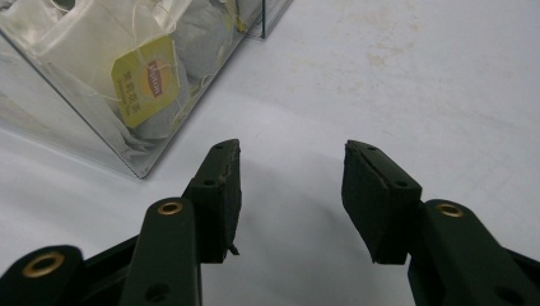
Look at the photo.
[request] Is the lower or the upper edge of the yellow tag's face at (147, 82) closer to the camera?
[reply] upper
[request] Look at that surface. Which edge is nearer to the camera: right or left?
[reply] left
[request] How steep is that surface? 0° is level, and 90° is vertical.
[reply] 85 degrees
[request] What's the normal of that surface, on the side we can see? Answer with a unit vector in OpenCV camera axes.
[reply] (0.89, 0.33, -0.32)
